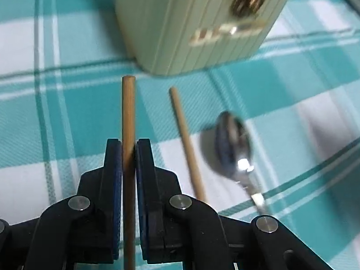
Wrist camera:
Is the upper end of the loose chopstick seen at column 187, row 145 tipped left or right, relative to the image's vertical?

Left.

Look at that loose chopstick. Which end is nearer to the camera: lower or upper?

The lower end.

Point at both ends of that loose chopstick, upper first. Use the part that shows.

column 171, row 86 and column 202, row 204

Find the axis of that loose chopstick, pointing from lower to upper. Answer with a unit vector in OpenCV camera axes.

x=-0.24, y=-0.90, z=0.37

